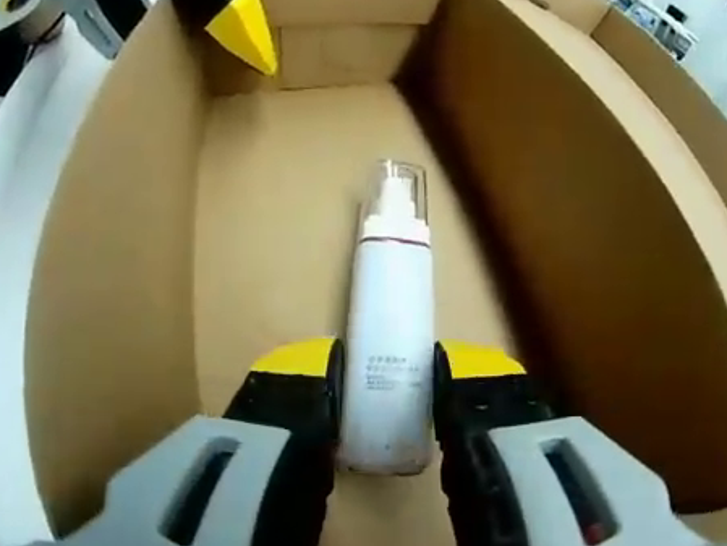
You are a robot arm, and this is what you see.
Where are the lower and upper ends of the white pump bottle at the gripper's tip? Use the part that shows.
[382, 473] and [399, 161]
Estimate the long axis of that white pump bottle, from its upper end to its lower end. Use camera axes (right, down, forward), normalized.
x=-0.09, y=0.92, z=-0.39
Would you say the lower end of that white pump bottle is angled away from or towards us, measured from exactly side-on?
towards
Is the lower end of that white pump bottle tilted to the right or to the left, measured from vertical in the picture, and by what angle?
3° left
